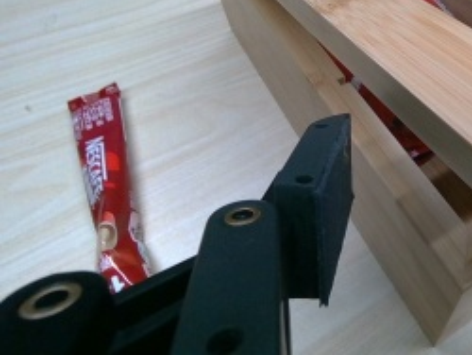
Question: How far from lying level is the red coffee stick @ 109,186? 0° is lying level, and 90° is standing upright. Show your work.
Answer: Ends: upper 90,85; lower 128,288
Axis, lower to upper (right, down, forward): [-0.30, -0.73, 0.62]
Up: [-0.28, -0.52, -0.81]
Result: 2 degrees

